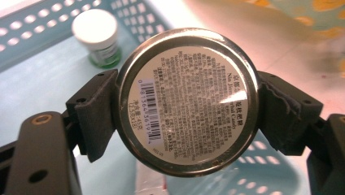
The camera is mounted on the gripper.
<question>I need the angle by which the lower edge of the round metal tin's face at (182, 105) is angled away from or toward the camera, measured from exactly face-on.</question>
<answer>7° away</answer>
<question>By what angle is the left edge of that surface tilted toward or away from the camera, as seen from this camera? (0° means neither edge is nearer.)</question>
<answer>4° toward</answer>
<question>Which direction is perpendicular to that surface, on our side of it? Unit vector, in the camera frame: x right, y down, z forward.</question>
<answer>x=0.01, y=0.08, z=-1.00</answer>
